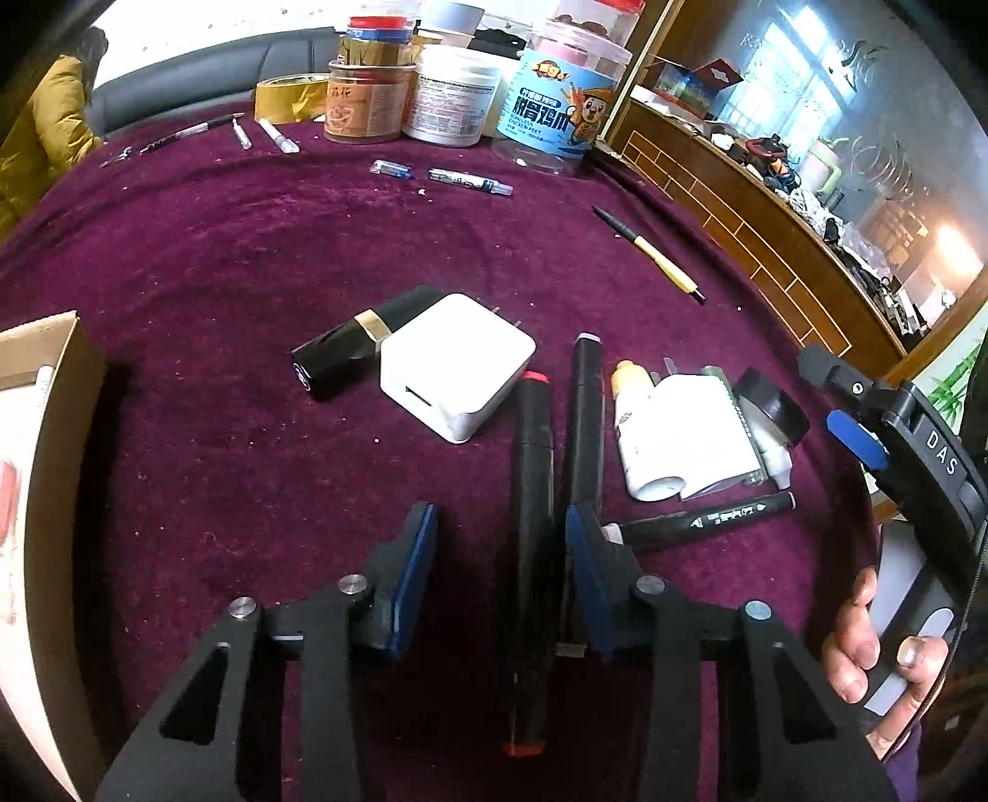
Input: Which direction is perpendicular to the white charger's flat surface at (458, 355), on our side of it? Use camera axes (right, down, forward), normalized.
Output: x=0.26, y=-0.54, z=-0.80
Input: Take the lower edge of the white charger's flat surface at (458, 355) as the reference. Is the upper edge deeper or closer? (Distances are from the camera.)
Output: deeper
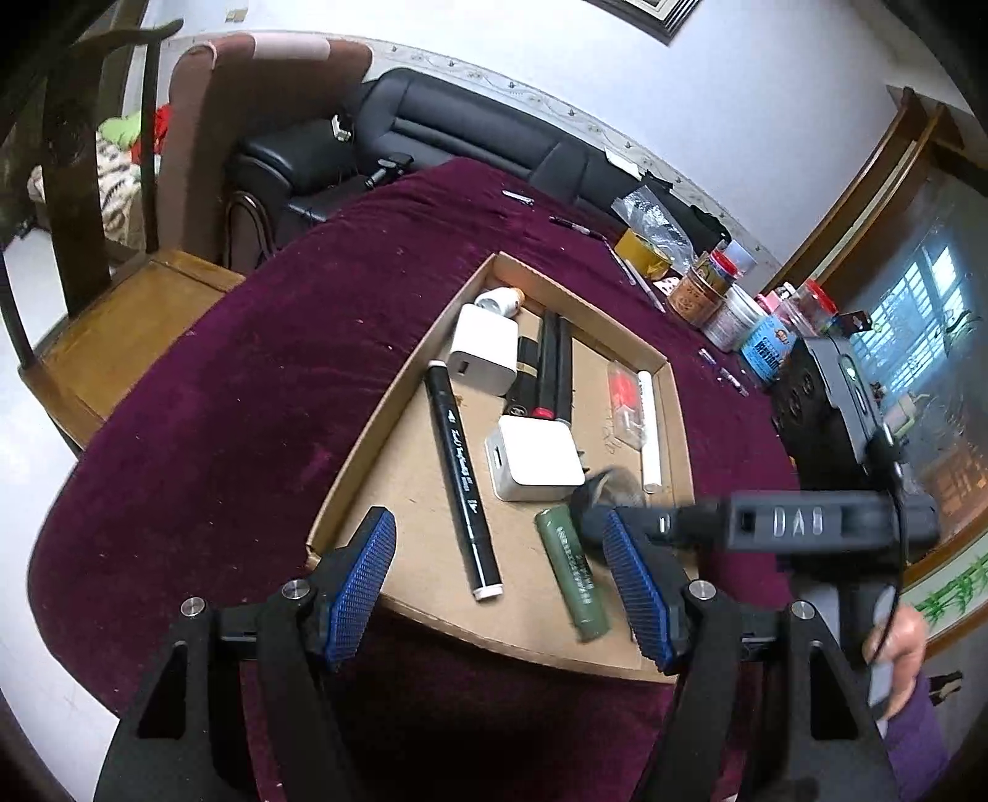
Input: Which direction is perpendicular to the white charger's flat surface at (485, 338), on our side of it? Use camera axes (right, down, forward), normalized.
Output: x=0.43, y=-0.59, z=-0.68
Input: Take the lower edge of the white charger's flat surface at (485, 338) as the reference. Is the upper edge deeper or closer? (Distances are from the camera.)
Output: deeper
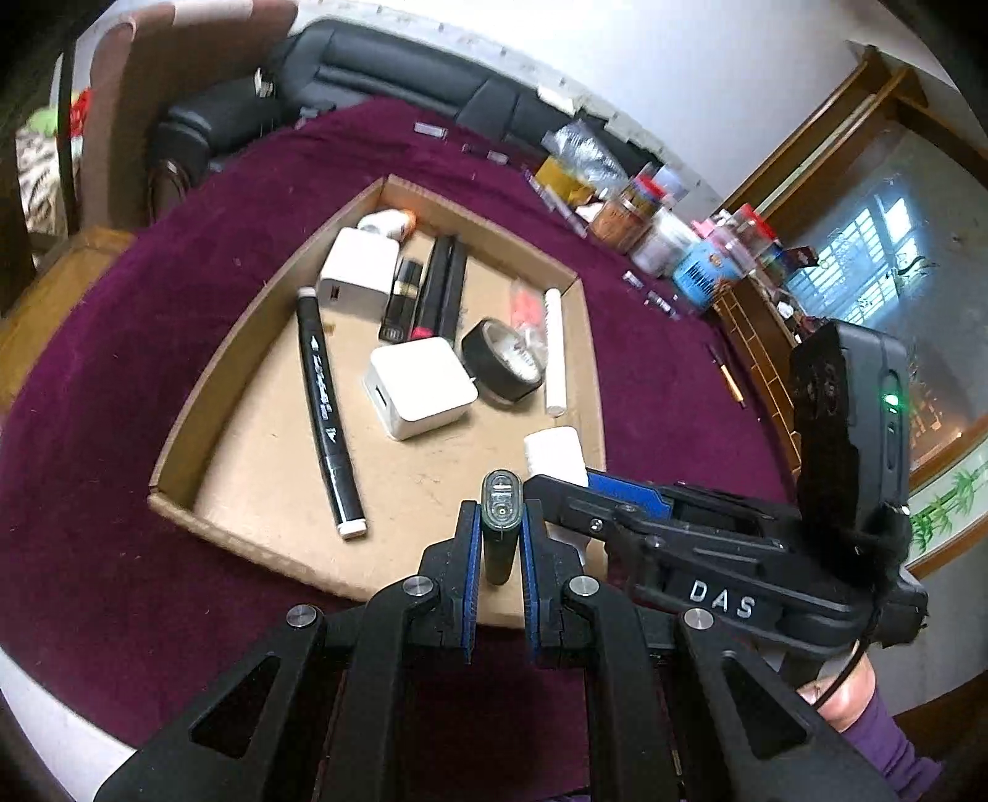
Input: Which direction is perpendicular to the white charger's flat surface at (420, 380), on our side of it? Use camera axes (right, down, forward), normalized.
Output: x=0.50, y=-0.50, z=-0.71
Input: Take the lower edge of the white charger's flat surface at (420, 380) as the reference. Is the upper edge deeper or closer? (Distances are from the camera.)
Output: deeper
